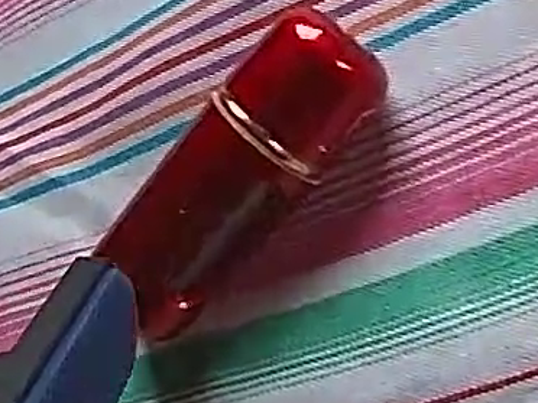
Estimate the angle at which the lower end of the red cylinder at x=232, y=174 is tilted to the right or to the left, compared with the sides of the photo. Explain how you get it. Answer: Ends: lower x=117, y=317; upper x=348, y=32
Result: 39 degrees left.
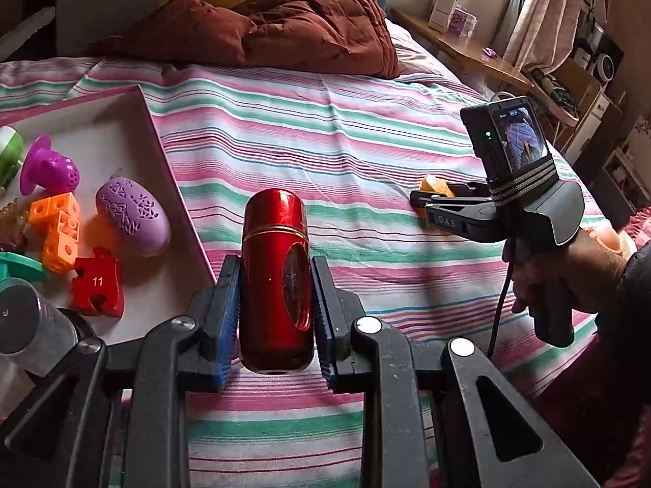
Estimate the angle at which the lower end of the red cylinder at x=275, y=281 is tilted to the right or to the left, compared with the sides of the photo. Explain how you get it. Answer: Ends: lower x=273, y=373; upper x=276, y=188
Result: 1 degree left.
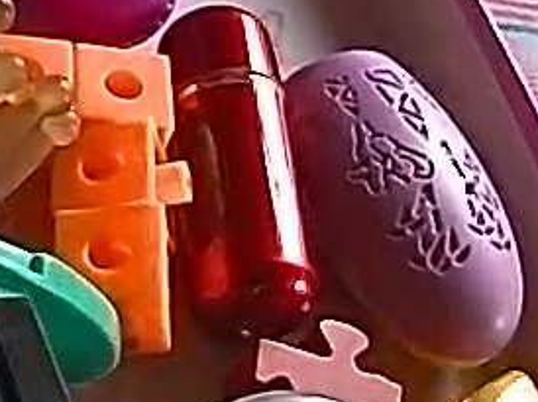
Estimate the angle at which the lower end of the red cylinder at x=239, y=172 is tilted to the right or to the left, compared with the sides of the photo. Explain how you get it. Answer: Ends: lower x=251, y=342; upper x=222, y=2
Result: 5 degrees right.
